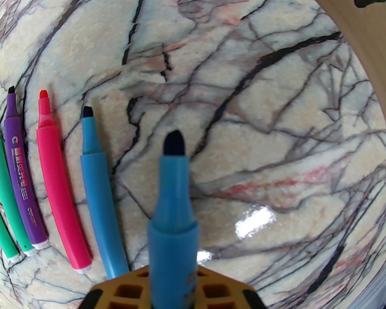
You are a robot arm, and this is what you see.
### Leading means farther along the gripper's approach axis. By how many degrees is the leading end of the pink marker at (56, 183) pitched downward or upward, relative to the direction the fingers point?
67° upward.

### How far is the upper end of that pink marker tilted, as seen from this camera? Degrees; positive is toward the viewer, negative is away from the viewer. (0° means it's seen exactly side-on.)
6

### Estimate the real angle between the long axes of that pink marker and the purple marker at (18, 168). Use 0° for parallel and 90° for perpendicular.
1°.

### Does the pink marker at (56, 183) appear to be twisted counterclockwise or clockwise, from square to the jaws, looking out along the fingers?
Counterclockwise.

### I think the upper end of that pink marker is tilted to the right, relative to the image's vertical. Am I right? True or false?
False.

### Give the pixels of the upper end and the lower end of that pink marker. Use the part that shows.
(44, 89) and (86, 272)

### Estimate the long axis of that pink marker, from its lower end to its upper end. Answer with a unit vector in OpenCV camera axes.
[-0.17, -0.98, -0.08]

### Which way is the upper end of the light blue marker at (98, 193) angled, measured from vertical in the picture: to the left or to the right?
To the left.

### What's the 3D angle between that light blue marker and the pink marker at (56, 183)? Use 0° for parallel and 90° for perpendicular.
3°.

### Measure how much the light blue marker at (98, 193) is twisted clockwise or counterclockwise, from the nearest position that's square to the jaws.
7° counterclockwise.

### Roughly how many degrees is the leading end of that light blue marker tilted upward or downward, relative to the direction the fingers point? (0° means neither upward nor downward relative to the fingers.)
66° upward.

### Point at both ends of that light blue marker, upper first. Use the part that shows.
(88, 106) and (120, 277)

